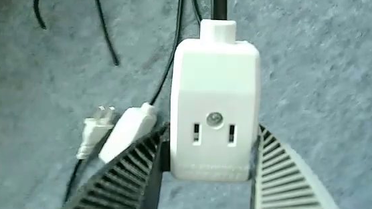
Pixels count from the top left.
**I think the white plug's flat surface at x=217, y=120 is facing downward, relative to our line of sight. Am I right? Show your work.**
Normal (right, down, forward): [-0.10, 0.18, -0.98]
Result: Yes

